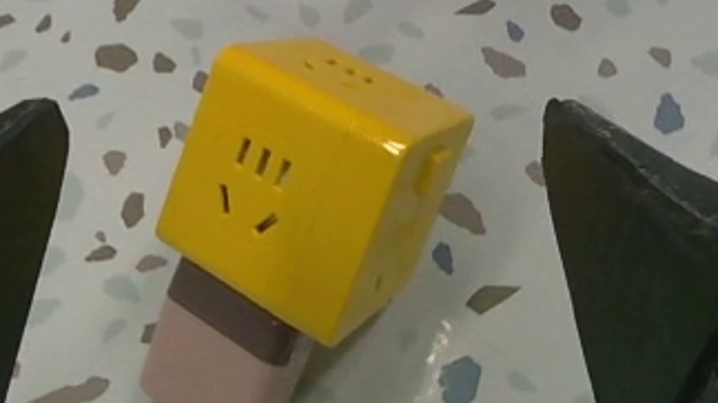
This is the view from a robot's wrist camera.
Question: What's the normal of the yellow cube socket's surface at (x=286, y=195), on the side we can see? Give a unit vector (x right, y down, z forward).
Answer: [-0.39, 0.21, -0.90]

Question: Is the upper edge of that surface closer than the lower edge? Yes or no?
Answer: yes

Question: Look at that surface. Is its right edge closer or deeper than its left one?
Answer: closer

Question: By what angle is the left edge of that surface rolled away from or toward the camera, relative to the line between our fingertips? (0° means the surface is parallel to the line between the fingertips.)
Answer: away by 25 degrees

